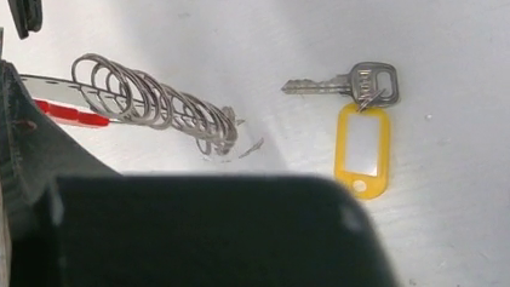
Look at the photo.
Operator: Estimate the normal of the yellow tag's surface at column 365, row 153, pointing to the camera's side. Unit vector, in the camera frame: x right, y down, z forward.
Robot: (-0.22, -0.15, -0.96)
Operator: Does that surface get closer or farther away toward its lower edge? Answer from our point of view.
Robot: closer
